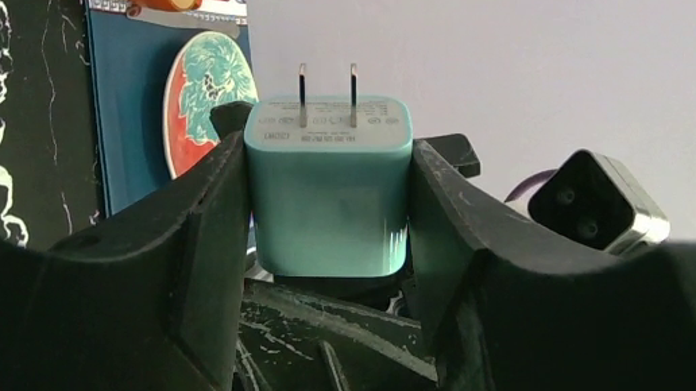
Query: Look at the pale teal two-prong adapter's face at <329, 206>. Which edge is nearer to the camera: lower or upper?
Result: upper
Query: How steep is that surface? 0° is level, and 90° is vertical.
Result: 78 degrees
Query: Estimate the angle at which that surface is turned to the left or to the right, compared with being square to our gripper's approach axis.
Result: 0 degrees
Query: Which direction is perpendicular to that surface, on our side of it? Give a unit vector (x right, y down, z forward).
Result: (0.01, 0.64, -0.77)
